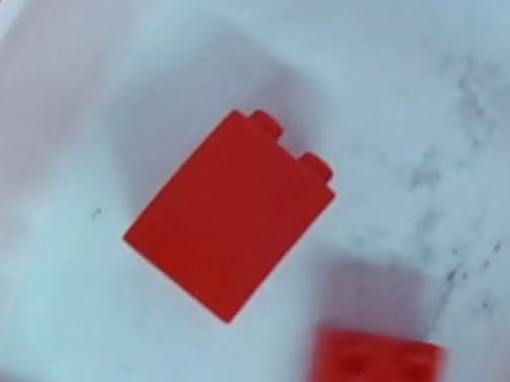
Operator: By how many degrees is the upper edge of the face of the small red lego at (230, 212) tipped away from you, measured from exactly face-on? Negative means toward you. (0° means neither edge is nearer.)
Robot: 2
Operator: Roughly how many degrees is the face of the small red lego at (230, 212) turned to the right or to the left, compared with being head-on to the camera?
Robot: to the right by 3 degrees
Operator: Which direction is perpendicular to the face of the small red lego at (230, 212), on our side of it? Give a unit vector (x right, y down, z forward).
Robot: [0.09, -0.06, -0.99]
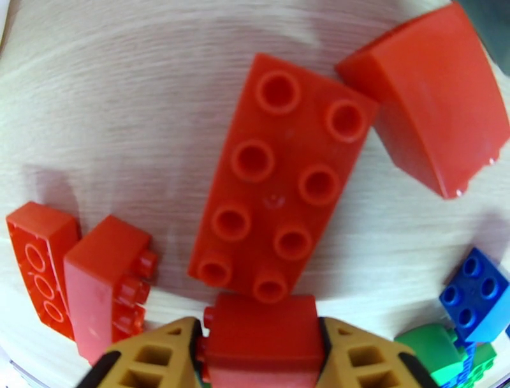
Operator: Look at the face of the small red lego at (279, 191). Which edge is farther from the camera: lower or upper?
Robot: the lower edge
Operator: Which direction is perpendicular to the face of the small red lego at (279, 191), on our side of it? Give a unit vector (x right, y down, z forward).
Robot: [-0.04, 0.35, -0.94]
